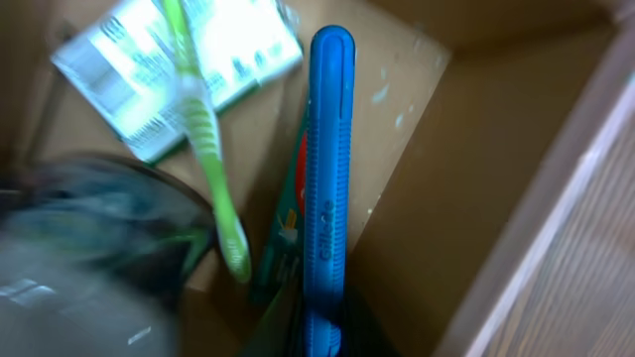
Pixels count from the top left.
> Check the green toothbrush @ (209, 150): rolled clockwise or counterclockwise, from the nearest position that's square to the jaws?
counterclockwise
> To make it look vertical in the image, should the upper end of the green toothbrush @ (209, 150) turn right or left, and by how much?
turn it right by 15°
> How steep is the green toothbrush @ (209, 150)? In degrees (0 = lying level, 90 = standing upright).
5°
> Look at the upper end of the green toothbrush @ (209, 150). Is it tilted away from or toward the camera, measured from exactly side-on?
toward
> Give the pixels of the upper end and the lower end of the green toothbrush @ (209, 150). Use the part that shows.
(170, 0) and (243, 283)
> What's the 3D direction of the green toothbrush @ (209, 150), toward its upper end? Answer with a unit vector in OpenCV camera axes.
[-0.13, -0.93, -0.35]
